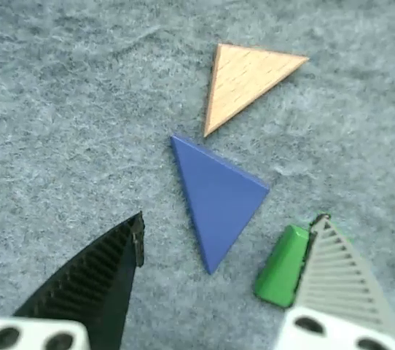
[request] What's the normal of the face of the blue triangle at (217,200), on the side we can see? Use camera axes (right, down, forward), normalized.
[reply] [0.00, 0.26, -0.97]
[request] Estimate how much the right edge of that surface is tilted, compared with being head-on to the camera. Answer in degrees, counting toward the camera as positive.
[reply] -3
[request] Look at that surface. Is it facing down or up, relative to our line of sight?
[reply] Down.
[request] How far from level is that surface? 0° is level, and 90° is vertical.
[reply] 4°.
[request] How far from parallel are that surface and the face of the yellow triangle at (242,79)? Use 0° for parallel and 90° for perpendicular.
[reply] 4°.
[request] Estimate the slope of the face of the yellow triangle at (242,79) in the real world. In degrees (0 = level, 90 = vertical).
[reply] 3°.
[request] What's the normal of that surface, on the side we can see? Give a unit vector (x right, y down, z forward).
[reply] [0.05, 0.21, -0.98]
